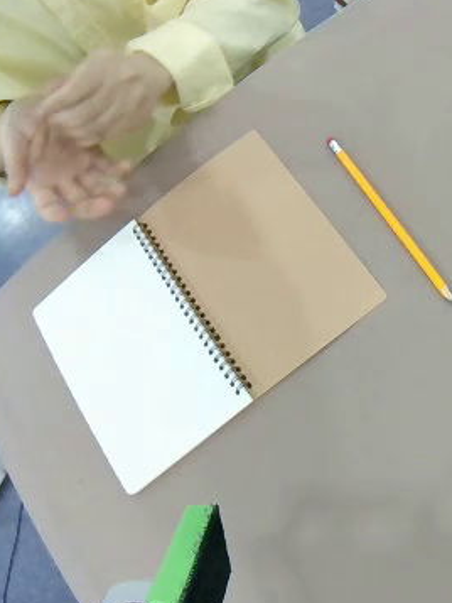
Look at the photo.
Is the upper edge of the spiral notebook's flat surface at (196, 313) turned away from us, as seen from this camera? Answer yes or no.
Yes.
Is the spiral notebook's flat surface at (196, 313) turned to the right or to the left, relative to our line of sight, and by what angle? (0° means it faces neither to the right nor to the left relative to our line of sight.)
Left by 24°.
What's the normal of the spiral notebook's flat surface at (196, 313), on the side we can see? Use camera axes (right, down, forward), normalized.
[-0.36, -0.23, -0.91]
